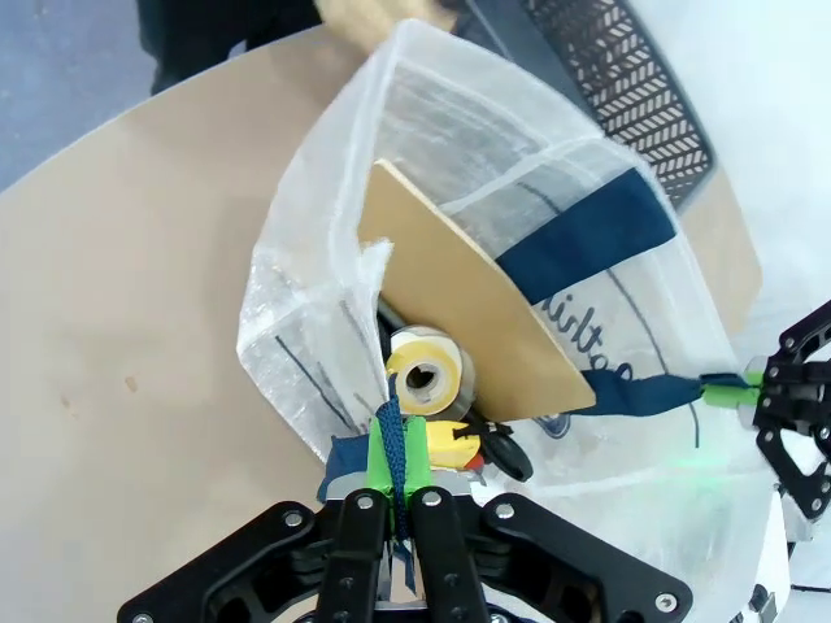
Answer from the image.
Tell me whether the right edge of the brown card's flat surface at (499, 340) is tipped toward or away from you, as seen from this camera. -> toward me
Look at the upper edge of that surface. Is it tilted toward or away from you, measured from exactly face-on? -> toward me
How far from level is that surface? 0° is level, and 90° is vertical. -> 72°
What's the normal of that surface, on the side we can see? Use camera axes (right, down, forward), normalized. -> x=-0.47, y=0.64, z=-0.61
